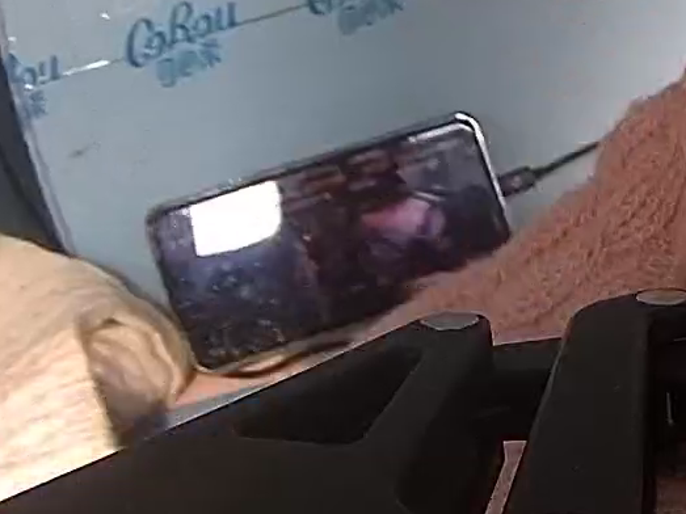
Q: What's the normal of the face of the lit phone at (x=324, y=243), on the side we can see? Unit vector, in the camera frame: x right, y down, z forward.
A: [-0.02, 0.02, -1.00]
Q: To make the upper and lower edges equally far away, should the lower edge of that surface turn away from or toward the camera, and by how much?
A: 0 deg
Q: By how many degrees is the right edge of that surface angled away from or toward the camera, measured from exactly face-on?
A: 2 deg toward
